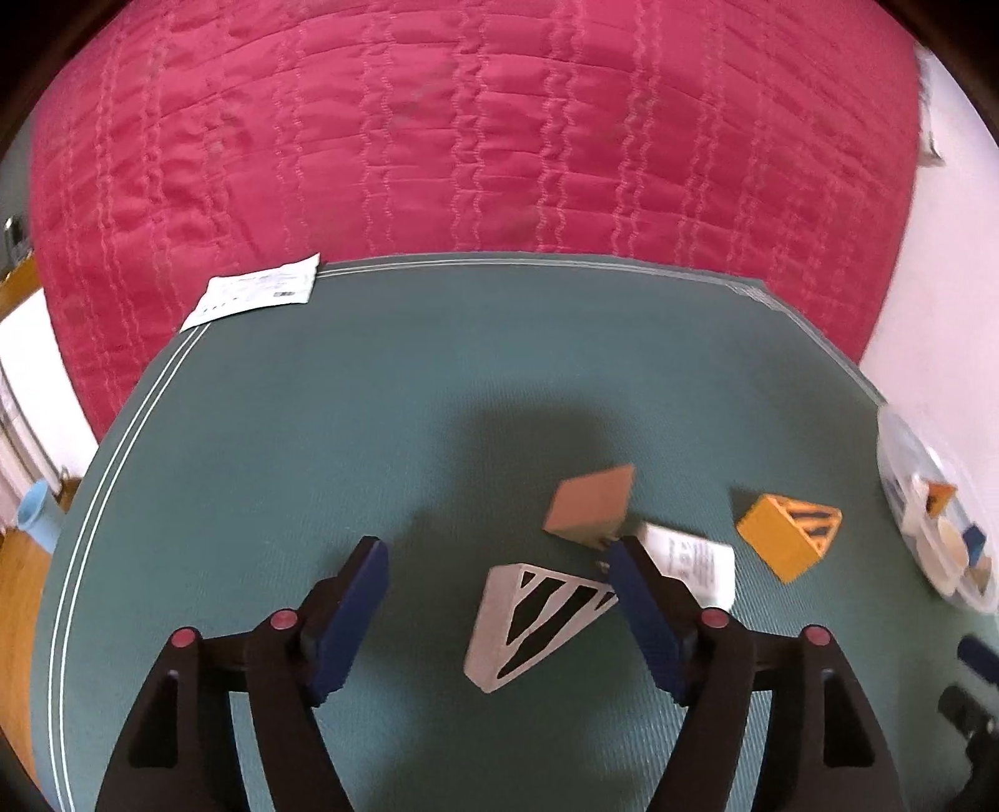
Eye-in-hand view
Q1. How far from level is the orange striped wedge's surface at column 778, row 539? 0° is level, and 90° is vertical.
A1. 90°.

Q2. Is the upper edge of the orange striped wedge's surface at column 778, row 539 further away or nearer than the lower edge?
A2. Nearer.

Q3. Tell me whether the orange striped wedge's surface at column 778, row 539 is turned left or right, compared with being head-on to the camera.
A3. Left.

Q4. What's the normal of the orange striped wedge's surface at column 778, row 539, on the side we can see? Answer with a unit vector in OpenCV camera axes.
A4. [-0.85, 0.30, -0.42]

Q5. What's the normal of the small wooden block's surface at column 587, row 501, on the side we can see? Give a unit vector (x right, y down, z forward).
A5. [-0.59, -0.70, -0.40]

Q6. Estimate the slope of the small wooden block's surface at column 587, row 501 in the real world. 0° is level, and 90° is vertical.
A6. 41°.

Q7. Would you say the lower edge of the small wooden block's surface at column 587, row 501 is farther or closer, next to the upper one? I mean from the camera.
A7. Closer.

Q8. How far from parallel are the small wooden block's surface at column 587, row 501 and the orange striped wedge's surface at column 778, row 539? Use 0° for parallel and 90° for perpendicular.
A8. 63°.

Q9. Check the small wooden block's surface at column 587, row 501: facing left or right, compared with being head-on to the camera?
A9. Left.

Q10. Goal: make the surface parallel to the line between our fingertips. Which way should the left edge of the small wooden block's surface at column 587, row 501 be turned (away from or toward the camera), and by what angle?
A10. Turn it 37° toward the camera.

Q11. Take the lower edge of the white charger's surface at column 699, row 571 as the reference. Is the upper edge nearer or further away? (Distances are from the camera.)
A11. Further away.

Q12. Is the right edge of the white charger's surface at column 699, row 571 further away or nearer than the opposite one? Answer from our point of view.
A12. Further away.

